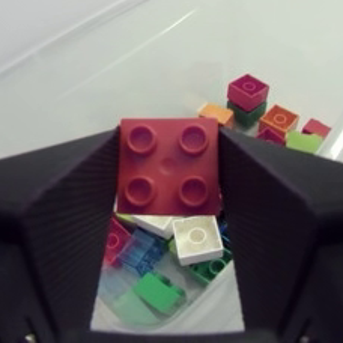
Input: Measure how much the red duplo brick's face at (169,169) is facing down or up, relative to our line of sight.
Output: Up by 2 deg.
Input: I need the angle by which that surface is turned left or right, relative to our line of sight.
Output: Left by 2 deg.
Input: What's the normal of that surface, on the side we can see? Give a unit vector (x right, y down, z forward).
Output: [-0.03, -0.03, -1.00]
